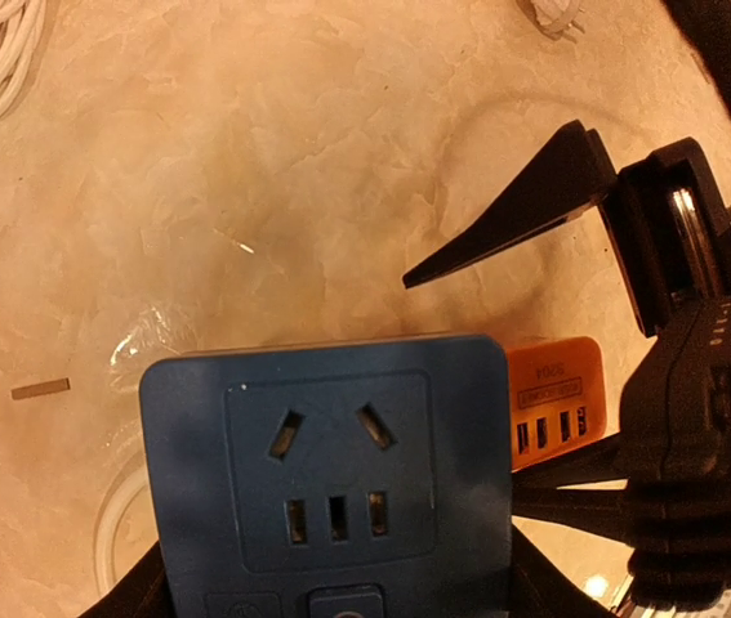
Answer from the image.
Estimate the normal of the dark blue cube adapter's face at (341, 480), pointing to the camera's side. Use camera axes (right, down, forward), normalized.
(0.21, -0.10, -0.97)
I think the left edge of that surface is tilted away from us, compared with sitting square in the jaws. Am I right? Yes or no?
No.
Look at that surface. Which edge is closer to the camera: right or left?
The left edge.
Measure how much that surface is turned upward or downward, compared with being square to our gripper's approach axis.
Upward by 32 degrees.
